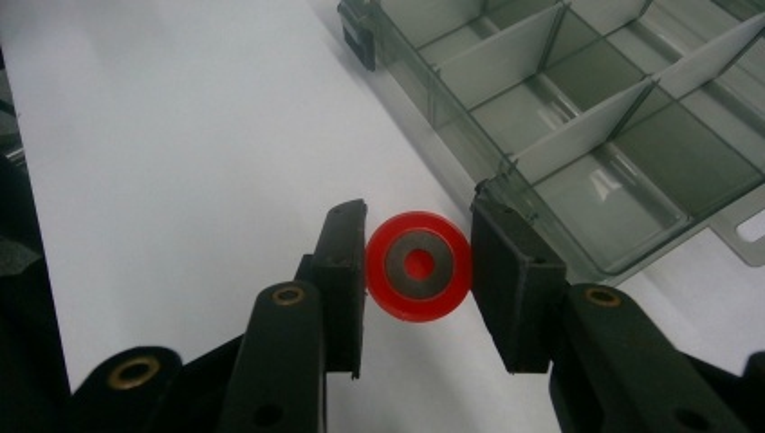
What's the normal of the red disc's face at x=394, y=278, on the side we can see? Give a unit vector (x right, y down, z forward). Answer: x=0.07, y=-0.13, z=-0.99
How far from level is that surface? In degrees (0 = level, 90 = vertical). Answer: 17°.
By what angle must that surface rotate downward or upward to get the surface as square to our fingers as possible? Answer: Turn it down by 26°.
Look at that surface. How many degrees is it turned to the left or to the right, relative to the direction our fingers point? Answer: Right by 4°.
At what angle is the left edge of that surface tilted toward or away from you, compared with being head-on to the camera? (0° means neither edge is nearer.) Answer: Toward by 6°.
